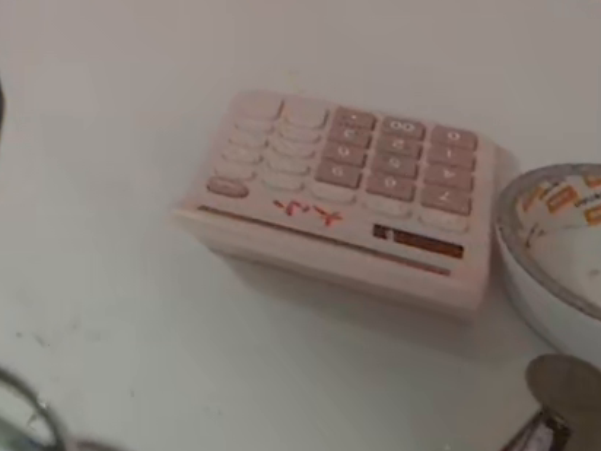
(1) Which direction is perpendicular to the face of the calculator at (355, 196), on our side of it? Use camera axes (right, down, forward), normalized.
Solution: (0.03, -0.82, -0.57)
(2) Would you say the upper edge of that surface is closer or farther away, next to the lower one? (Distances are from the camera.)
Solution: farther away
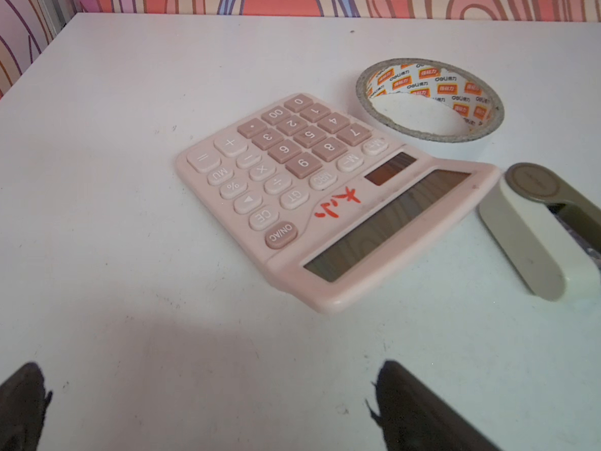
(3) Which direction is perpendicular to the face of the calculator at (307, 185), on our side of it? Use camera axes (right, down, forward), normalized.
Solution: (0.07, -0.64, -0.76)
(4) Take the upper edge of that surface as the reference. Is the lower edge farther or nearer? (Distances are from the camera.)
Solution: nearer
